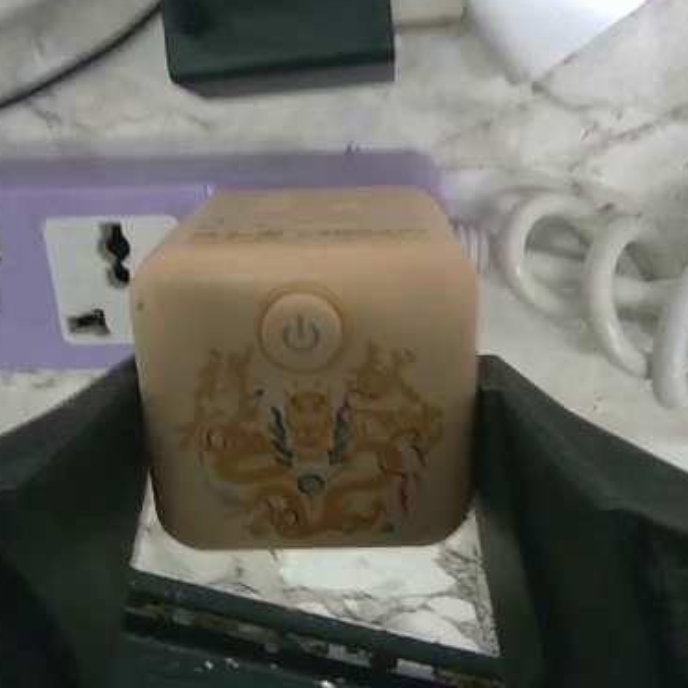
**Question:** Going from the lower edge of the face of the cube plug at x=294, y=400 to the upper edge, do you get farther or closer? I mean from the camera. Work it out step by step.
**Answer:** Normal (right, down, forward): [-0.02, 0.35, -0.94]
Result: closer

